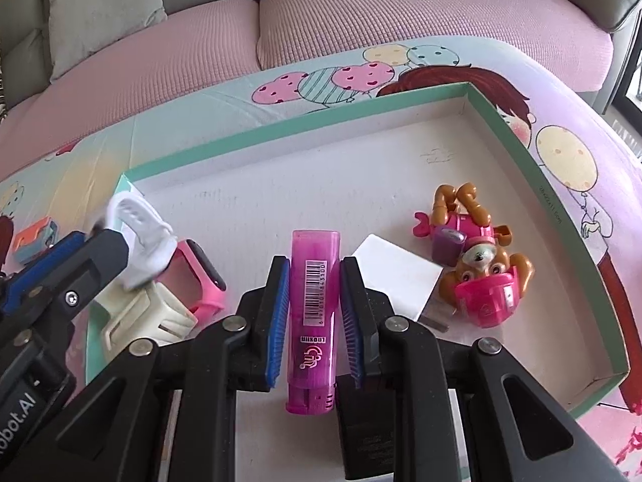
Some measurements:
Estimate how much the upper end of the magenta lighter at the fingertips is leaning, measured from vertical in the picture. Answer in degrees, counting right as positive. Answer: 3
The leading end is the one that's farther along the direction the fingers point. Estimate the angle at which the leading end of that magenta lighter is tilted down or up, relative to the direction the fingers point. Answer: Up by 53°
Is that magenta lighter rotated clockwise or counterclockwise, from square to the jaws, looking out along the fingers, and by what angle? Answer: Clockwise by 4°
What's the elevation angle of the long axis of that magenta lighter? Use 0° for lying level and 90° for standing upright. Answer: 16°
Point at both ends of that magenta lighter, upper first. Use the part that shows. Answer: (318, 230) and (308, 414)
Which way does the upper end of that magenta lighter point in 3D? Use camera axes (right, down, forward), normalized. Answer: [0.04, -0.98, 0.20]
